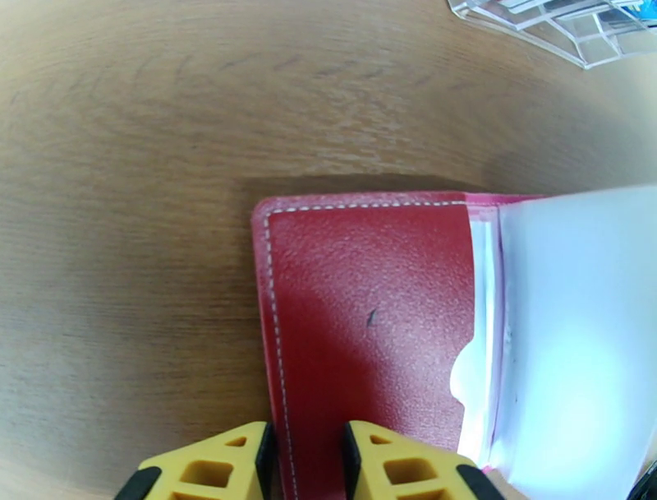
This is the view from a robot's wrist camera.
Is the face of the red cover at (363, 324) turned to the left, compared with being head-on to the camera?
no
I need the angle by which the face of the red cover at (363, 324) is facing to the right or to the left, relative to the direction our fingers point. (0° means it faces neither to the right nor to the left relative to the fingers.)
8 degrees right
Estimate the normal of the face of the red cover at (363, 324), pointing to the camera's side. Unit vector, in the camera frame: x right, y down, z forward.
[0.17, 0.00, -0.99]
